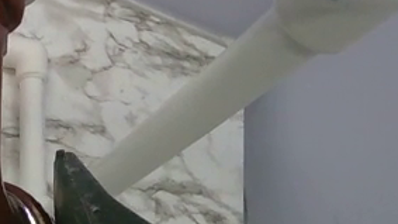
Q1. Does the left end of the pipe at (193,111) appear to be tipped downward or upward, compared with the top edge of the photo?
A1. downward

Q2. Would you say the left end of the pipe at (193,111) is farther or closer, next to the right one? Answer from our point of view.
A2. farther

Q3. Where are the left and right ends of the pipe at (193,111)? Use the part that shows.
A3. (101,184) and (294,30)

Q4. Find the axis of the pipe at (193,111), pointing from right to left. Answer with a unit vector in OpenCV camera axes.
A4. x=-0.52, y=0.43, z=0.74

